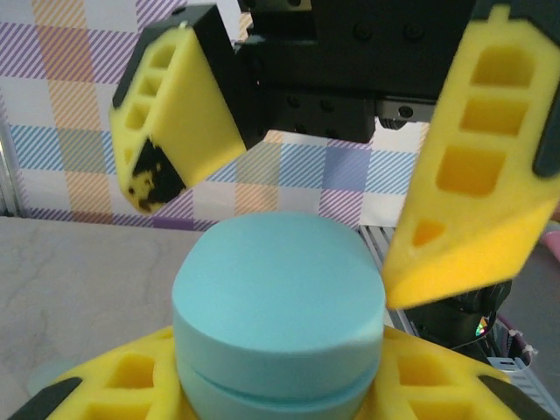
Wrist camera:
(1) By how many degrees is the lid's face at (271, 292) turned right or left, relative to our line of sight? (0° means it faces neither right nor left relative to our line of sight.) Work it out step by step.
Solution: Normal (right, down, forward): [0.02, -0.90, -0.44]
Result: 1° right
